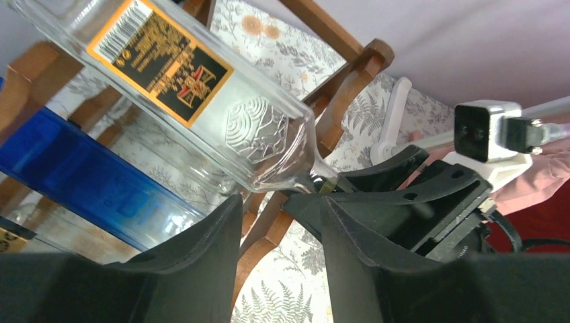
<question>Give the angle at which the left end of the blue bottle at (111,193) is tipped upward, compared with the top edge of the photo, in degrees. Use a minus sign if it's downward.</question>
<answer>32</answer>
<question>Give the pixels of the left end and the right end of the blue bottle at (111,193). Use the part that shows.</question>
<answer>(13,133) and (187,241)</answer>
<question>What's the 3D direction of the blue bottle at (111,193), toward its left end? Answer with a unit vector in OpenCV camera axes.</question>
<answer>[-0.72, -0.61, -0.33]</answer>
